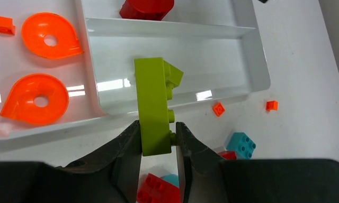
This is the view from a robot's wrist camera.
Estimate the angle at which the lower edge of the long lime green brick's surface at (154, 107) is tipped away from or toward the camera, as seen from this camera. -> 2° away
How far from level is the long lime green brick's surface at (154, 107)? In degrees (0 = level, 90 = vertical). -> 26°
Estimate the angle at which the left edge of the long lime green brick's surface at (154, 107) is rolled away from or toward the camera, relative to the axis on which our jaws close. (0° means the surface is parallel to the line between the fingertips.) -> 4° toward
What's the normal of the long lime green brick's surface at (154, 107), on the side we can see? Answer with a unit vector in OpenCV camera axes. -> x=0.06, y=0.00, z=-1.00
